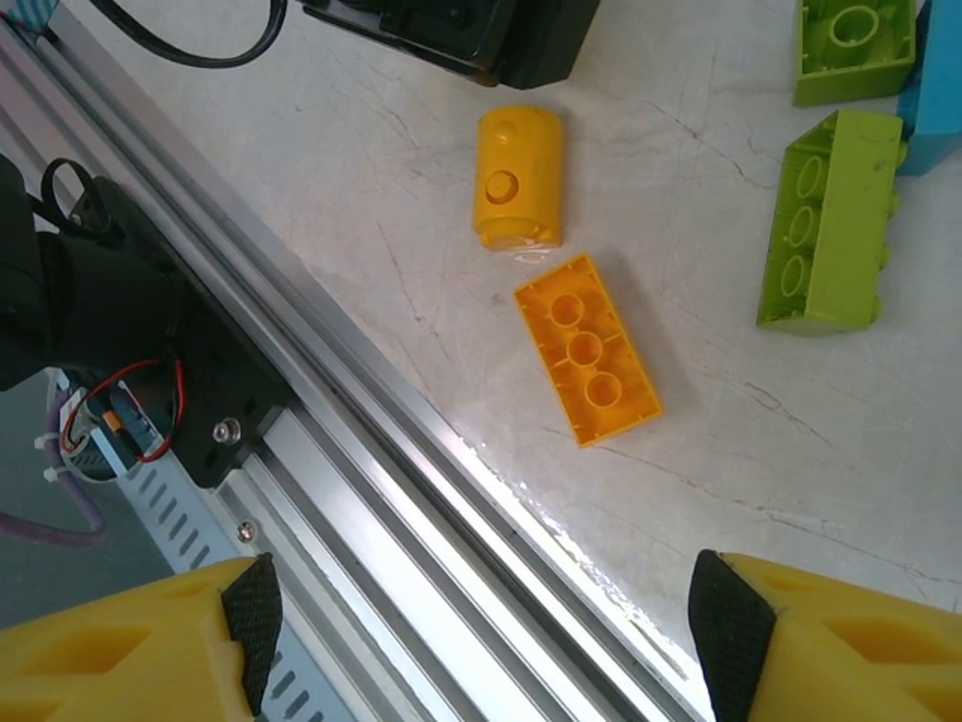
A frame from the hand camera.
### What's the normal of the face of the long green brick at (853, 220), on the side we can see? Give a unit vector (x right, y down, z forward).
(-0.27, -0.04, -0.96)

